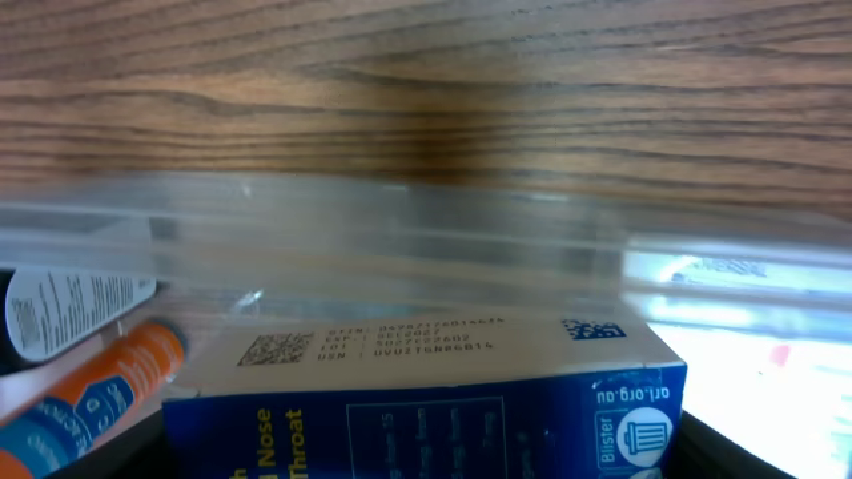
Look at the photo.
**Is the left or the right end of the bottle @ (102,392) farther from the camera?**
The right end.

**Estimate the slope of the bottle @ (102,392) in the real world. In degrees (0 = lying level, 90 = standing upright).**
88°.

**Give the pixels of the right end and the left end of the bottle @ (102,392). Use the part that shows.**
(174,327) and (4,478)

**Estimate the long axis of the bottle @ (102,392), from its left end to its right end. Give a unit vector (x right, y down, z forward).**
(0.08, -0.36, 0.93)

